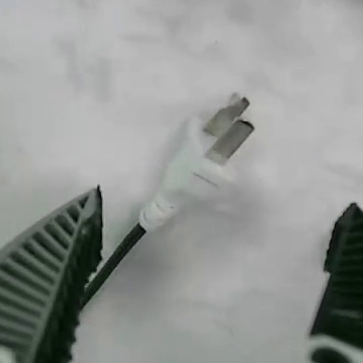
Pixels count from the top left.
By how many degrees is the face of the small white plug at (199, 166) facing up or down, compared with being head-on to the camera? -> Down by 26 degrees.
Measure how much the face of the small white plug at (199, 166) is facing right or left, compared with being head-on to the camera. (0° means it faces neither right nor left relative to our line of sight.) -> Left by 4 degrees.
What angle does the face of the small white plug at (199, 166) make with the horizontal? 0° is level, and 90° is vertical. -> 2 degrees.
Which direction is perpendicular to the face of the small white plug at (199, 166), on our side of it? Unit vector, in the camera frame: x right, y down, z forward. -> [-0.10, 0.46, -0.88]
